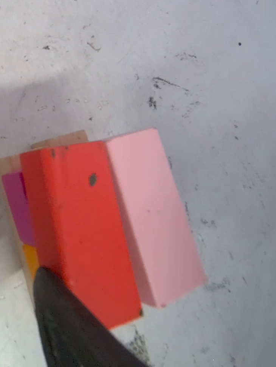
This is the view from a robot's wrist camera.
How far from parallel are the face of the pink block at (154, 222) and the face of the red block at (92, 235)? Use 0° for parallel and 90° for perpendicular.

2°

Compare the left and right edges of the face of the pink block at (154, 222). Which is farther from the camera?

right

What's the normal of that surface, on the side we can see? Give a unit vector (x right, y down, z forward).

x=0.80, y=-0.08, z=-0.60

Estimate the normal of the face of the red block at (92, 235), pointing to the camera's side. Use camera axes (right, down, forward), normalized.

x=0.78, y=-0.07, z=-0.63

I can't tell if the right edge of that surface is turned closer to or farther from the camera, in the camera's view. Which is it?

farther

